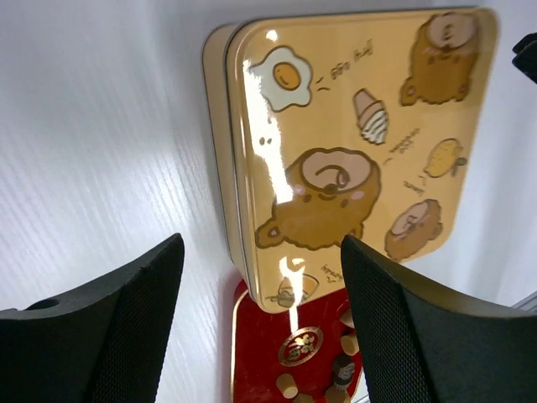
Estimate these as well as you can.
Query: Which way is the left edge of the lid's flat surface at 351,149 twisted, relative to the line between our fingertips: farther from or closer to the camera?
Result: Closer
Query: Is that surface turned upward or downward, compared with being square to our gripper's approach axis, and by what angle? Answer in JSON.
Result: {"direction": "up", "degrees": 25}
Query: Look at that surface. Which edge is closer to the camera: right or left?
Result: Left
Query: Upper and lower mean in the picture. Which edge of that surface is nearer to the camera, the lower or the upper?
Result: Upper
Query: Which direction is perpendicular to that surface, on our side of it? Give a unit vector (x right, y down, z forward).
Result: [0.39, 0.39, -0.83]
